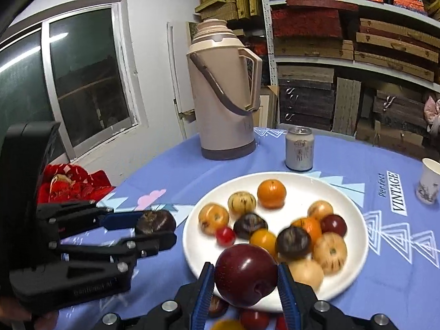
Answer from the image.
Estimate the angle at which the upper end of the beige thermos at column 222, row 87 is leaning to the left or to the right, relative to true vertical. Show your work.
Ends: upper column 219, row 17; lower column 227, row 160
Axis, lower to upper (right, down, forward): (-0.09, -0.91, -0.41)
Up: (-0.16, -0.89, -0.44)
Result: 4° right
